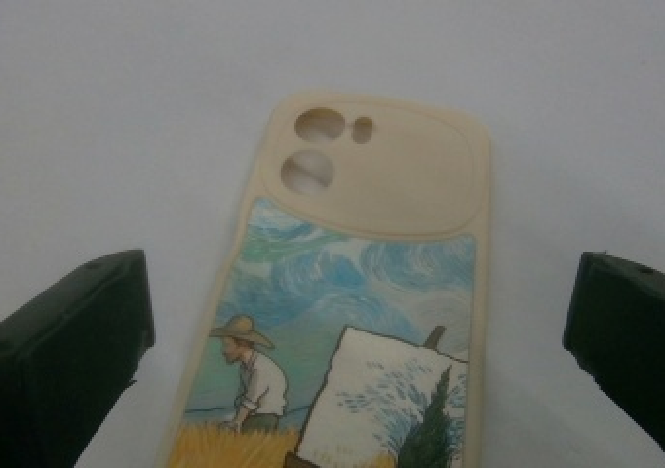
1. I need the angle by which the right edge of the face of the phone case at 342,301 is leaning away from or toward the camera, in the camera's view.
3 degrees away
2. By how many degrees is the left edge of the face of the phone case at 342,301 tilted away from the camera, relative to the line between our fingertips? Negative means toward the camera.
1
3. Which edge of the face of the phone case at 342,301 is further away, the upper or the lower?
upper
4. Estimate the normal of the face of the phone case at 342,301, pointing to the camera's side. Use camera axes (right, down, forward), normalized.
(0.03, -0.48, -0.88)
